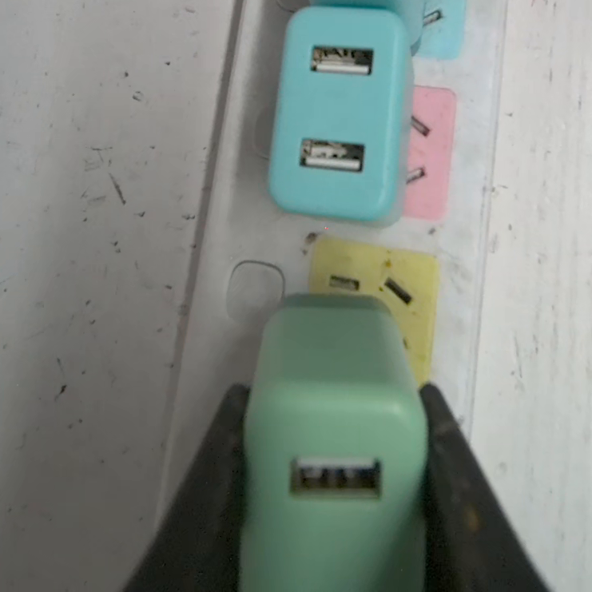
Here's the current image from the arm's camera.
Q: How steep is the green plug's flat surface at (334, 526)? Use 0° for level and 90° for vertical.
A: 13 degrees.
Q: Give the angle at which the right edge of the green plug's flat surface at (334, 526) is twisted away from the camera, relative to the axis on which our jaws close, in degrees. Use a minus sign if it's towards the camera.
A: 1
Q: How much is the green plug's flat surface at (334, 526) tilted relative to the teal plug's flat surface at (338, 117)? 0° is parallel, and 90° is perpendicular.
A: 14 degrees.
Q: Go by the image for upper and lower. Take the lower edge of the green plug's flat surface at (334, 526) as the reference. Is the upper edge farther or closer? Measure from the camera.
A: Closer.
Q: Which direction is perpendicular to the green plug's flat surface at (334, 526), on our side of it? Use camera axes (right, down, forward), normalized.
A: (-0.04, 0.27, -0.96)
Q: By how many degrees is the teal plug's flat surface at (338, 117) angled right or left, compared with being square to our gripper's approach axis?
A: Left by 11 degrees.
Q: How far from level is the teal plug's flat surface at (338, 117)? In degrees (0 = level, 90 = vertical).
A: 2 degrees.
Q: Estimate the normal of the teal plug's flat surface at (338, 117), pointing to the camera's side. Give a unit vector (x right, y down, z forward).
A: (-0.20, 0.09, -0.98)
